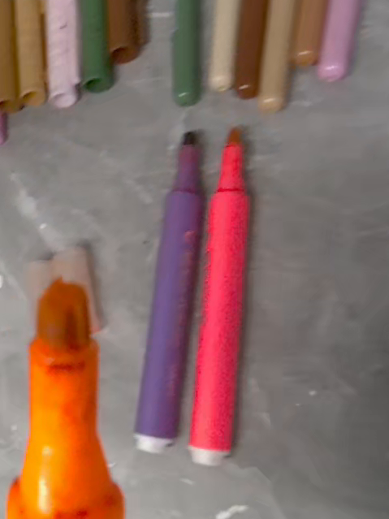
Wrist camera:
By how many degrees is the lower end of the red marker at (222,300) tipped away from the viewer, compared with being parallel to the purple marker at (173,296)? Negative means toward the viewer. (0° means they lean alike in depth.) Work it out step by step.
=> Ends: lower (209,465); upper (236,128)
Axis, upper to lower (right, down, forward): (-0.07, 0.97, -0.22)
Other ends: lower (153,453); upper (193,132)
Other axis, upper to lower: (-0.11, 0.97, -0.21)
Result: 0
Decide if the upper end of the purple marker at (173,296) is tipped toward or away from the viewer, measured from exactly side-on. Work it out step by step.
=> Ends: upper (193,132); lower (153,453)
Axis, lower to upper (right, down, forward): (0.11, -0.97, 0.21)
Result: Away from the viewer
